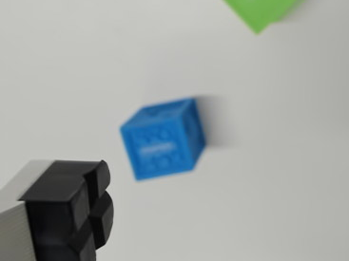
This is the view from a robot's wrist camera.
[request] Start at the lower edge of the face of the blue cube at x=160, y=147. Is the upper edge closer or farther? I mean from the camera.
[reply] closer
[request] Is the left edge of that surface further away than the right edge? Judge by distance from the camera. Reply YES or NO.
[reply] YES
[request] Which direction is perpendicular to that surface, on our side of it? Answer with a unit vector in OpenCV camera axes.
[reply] (-0.29, 0.39, -0.87)
